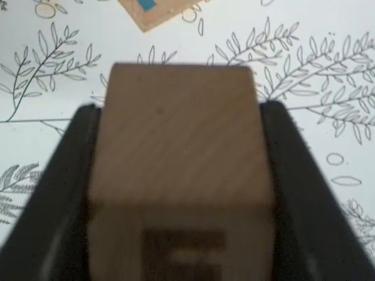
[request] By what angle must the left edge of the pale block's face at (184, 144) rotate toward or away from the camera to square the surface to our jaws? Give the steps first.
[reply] Normal (right, down, forward): (0.03, -0.56, -0.83)
Line between the fingertips: (1.00, 0.00, 0.02)
Result: 0°
